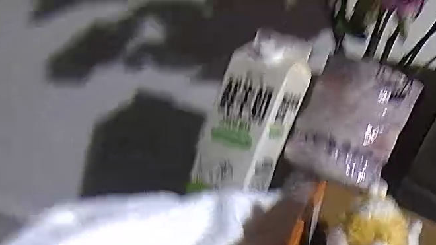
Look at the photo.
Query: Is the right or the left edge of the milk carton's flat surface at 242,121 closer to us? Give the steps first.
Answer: Normal (right, down, forward): x=-0.45, y=-0.05, z=-0.89
Result: Right.
